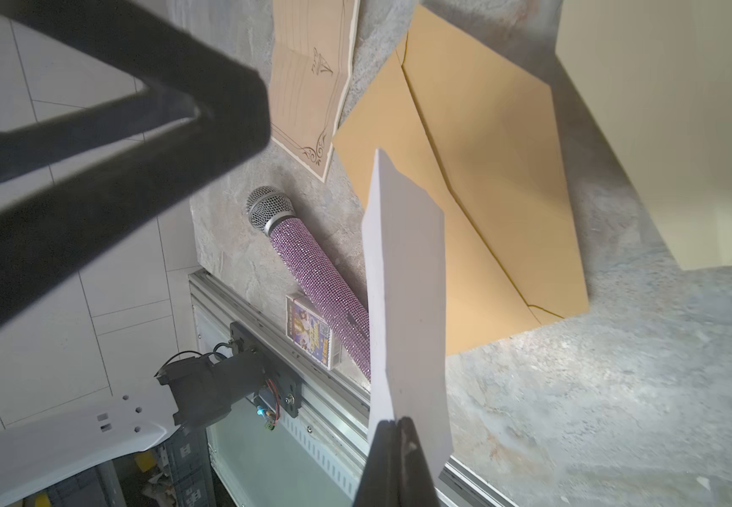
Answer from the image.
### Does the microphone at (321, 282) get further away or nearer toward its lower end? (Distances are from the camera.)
Nearer

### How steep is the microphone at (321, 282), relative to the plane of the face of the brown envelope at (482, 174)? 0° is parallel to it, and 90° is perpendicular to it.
1°

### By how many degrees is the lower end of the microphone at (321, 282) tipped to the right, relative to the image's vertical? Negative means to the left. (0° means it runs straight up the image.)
34

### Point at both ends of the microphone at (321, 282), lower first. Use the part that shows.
(379, 371) and (258, 187)

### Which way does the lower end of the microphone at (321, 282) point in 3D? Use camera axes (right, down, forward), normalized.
(0.58, 0.74, -0.34)

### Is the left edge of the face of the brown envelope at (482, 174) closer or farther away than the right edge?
Farther away

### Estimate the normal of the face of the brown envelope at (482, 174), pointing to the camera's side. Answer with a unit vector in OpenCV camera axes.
(-0.68, 0.18, -0.71)

